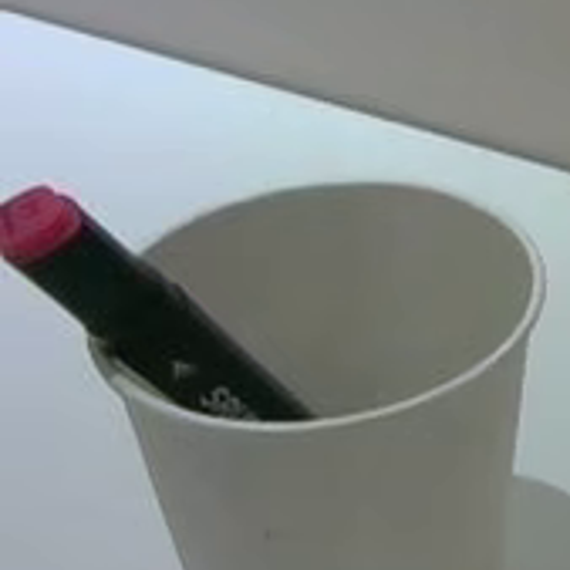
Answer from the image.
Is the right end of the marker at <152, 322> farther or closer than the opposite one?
Farther.
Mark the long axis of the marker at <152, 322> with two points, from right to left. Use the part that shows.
<283, 439> and <11, 196>
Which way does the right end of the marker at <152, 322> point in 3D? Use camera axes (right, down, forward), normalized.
(0.52, 0.61, 0.60)
